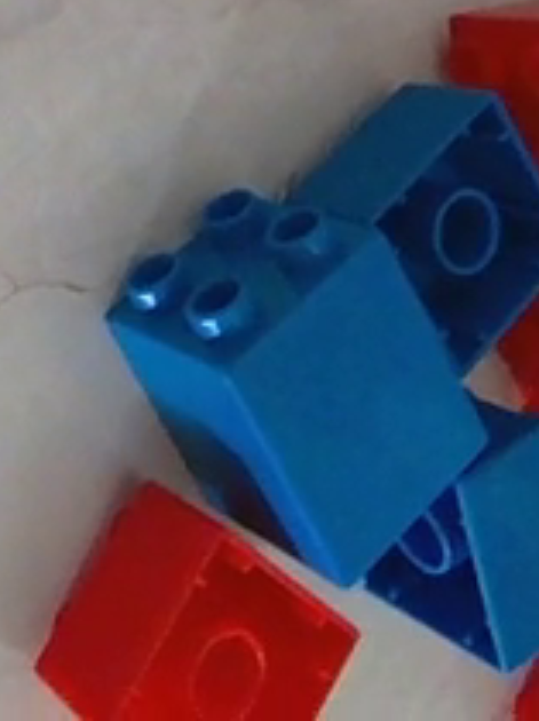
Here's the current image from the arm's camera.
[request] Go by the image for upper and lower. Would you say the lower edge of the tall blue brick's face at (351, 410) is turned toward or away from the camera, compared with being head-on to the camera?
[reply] away from the camera
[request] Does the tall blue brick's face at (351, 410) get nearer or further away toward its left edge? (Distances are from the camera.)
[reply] nearer
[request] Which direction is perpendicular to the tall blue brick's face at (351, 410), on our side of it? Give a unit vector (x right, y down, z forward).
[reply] [0.59, 0.23, -0.77]
